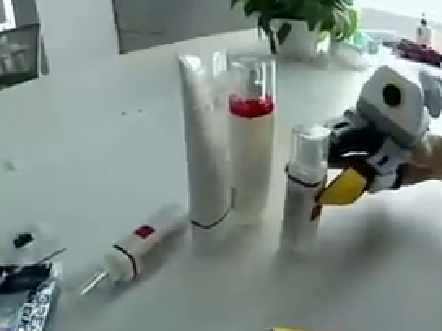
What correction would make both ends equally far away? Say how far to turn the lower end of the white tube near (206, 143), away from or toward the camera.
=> Turn it 28 degrees toward the camera.
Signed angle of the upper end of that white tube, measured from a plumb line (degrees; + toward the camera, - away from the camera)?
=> 0
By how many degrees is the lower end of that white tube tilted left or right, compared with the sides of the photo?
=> 4 degrees right.
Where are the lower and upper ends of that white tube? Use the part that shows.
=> (210, 232) and (199, 53)
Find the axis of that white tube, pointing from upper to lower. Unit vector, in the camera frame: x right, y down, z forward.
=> x=0.03, y=0.87, z=0.50
